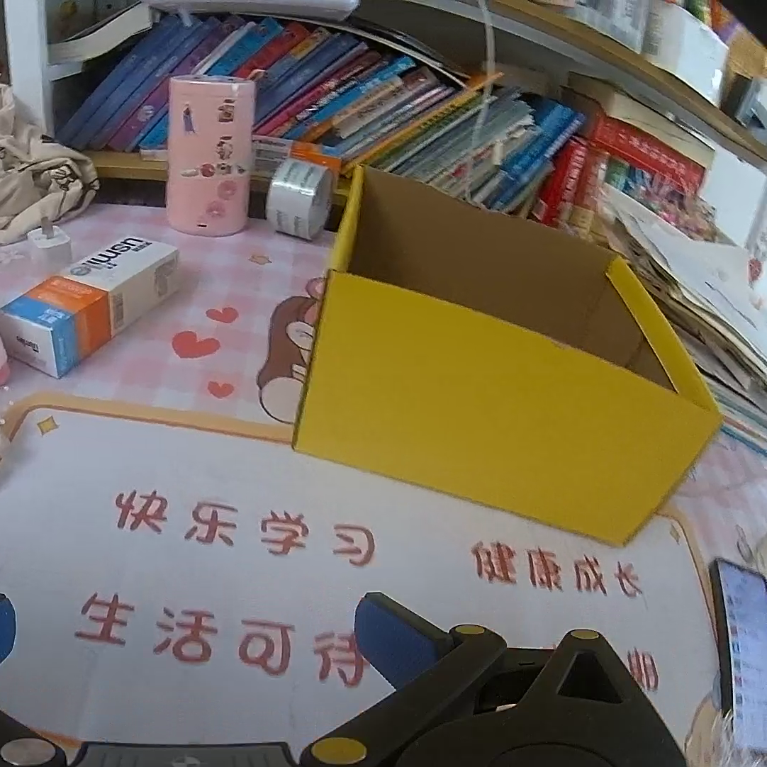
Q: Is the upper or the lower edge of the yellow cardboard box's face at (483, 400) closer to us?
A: Upper
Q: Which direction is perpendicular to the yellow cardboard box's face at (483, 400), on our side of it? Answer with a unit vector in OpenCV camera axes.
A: [-0.07, 0.59, -0.80]
